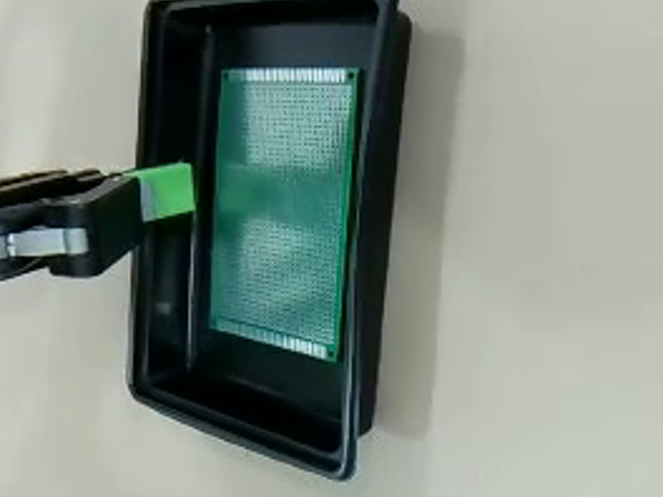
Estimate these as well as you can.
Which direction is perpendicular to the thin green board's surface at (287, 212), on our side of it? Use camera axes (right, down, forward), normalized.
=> x=-0.68, y=0.06, z=-0.73
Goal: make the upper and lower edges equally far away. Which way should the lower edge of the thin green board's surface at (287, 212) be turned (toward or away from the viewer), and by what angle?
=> turn it toward the viewer by 3°
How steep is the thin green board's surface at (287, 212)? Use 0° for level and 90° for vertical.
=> 0°
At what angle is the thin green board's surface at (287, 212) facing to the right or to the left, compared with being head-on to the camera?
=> left by 45°
